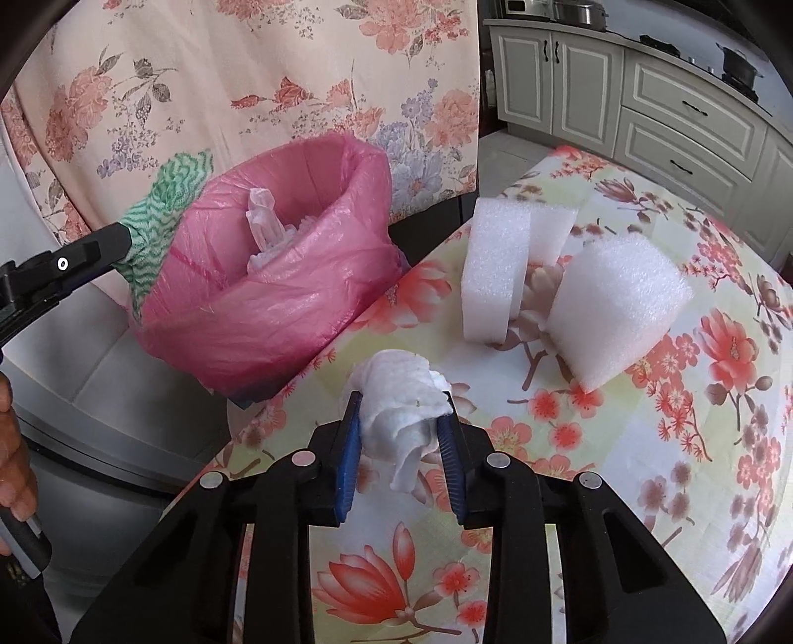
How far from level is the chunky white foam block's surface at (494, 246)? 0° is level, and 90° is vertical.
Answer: 5°.
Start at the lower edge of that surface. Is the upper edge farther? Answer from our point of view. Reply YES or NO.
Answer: YES
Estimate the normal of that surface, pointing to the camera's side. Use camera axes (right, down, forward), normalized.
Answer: x=-0.14, y=-0.52, z=-0.84
